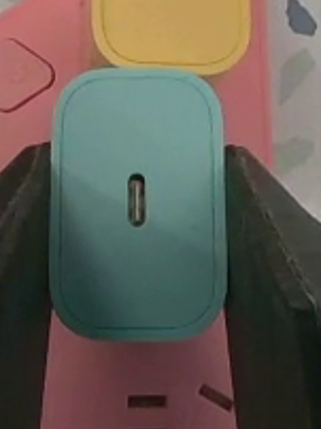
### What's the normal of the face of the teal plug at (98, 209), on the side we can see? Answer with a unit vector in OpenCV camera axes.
x=0.01, y=-0.06, z=-1.00

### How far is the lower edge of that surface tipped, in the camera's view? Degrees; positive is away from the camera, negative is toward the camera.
-4

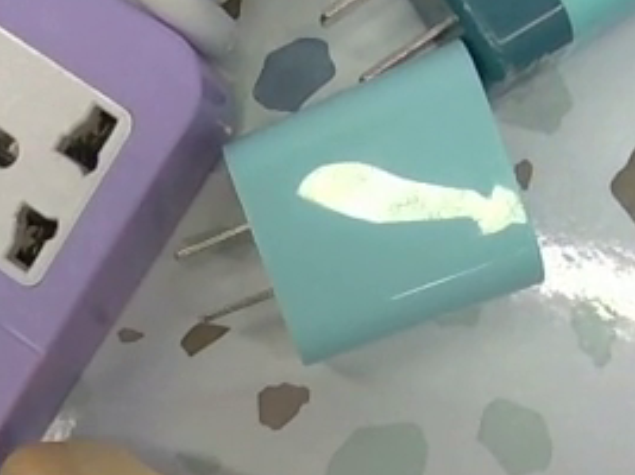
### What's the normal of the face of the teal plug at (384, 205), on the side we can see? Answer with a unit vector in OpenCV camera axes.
x=-0.04, y=-0.05, z=-1.00

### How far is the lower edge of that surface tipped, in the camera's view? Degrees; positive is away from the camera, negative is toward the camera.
-5

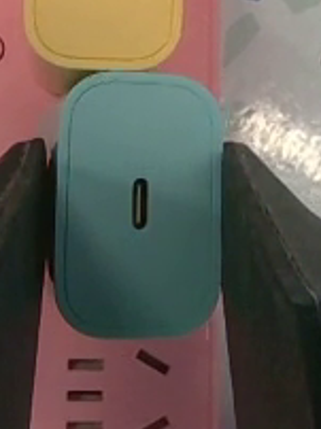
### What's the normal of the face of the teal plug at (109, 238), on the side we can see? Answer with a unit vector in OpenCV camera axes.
x=0.09, y=0.10, z=-0.99

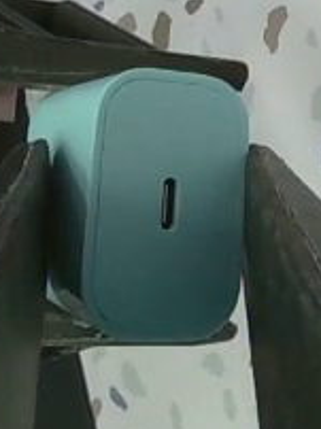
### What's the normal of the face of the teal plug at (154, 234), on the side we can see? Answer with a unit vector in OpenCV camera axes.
x=0.33, y=0.04, z=-0.94

